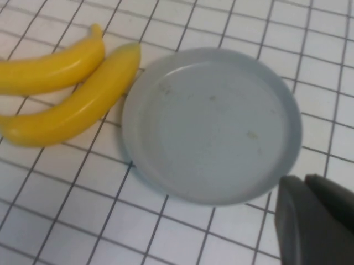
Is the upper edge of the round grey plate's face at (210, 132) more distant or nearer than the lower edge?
More distant
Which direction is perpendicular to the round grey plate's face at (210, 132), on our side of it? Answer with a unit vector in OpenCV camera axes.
x=-0.01, y=-0.39, z=-0.92
